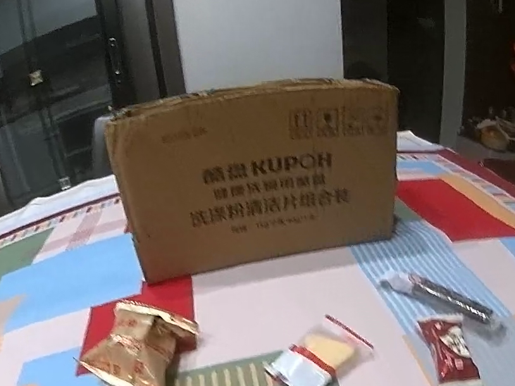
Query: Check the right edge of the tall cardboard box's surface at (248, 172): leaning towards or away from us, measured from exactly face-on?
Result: Away.
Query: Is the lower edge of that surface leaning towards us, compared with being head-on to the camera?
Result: No.
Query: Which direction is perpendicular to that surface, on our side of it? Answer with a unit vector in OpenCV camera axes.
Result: (0.17, 0.33, -0.93)
